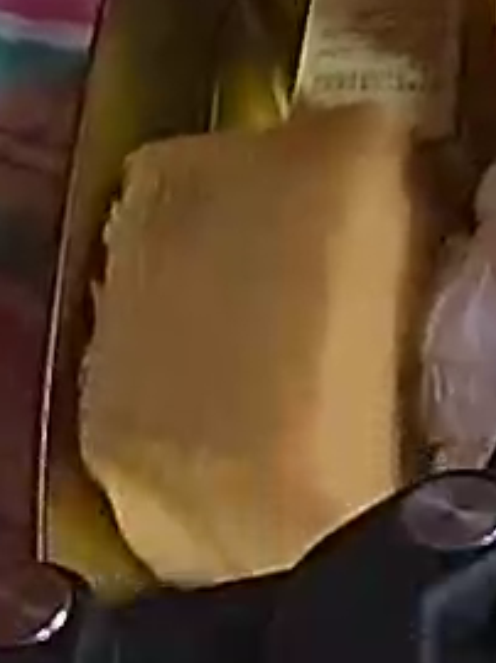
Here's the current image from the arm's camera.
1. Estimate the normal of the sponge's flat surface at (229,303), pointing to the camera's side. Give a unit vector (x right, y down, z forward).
[-0.30, -0.69, -0.66]
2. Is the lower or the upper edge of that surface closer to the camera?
lower
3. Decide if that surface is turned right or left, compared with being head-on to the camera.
left
